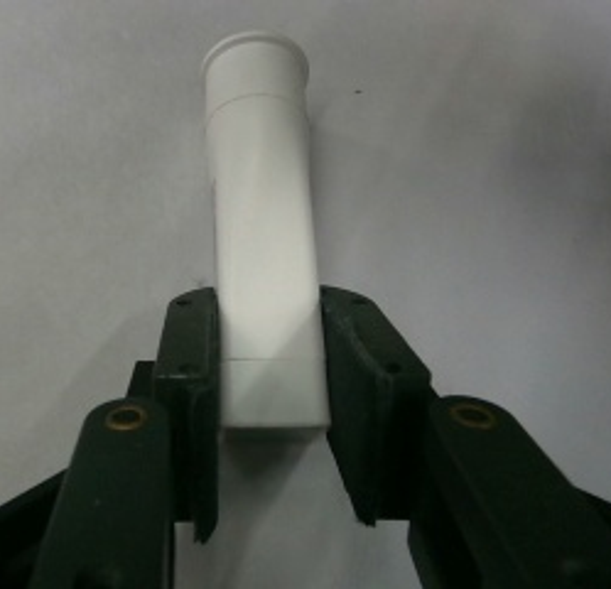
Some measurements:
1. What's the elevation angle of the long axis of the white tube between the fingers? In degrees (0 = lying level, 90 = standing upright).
1 deg
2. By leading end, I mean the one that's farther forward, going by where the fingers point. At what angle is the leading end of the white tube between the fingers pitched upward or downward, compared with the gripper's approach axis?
up by 46 deg
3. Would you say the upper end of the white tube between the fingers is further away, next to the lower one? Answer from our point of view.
yes
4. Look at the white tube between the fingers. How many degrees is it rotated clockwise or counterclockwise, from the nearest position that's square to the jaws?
CCW by 5 deg
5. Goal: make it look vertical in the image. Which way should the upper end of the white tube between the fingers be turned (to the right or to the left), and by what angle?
turn it right by 6 deg
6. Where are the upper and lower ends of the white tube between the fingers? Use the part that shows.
(x=242, y=33) and (x=286, y=430)
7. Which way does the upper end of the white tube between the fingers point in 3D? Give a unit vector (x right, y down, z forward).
(-0.13, -0.90, 0.43)
